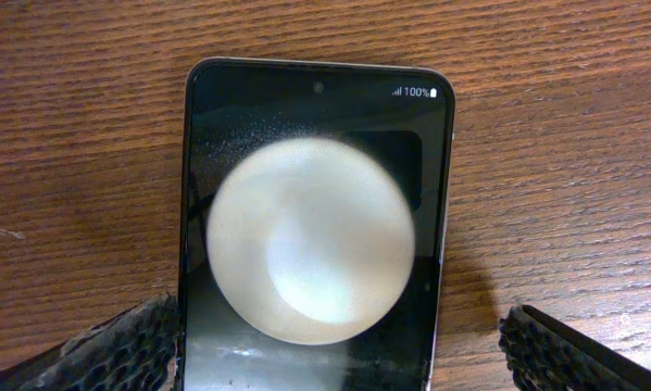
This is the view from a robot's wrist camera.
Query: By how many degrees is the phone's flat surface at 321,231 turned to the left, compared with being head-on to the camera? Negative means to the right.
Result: 6
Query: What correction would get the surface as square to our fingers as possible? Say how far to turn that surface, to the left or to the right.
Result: turn it to the right by 1°
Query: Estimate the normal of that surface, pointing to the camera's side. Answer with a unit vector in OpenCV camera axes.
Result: x=-0.09, y=0.07, z=-0.99
